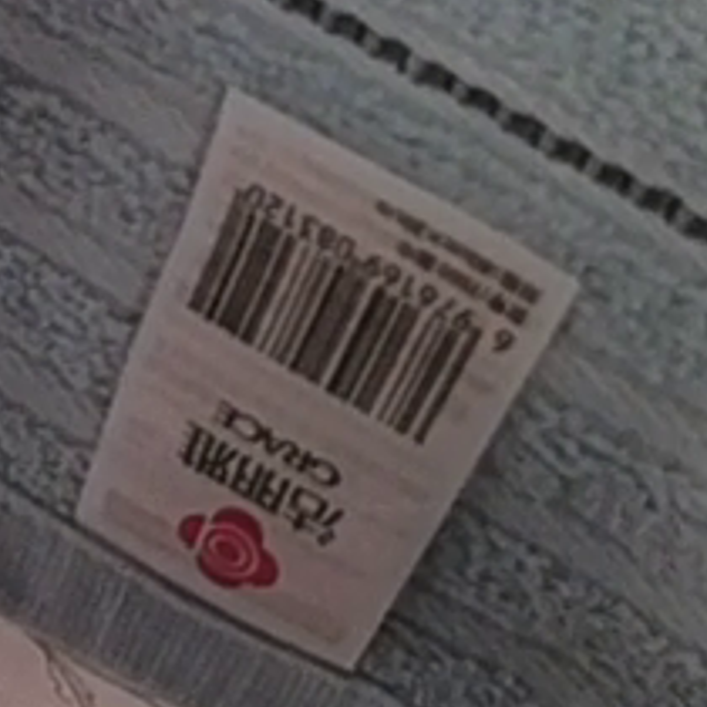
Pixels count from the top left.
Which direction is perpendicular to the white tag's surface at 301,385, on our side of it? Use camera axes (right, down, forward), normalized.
x=-0.30, y=0.44, z=-0.85

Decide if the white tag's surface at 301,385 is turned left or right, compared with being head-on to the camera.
left

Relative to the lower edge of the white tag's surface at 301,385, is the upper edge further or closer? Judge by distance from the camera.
closer

